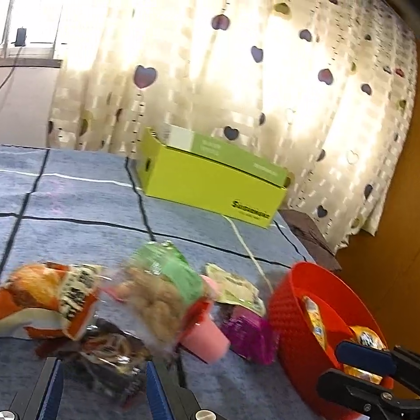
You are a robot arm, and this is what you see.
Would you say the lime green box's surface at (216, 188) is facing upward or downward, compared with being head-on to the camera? Down
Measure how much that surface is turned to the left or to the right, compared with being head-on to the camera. Right by 22 degrees
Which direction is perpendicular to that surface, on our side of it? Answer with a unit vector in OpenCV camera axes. x=0.31, y=0.48, z=-0.82
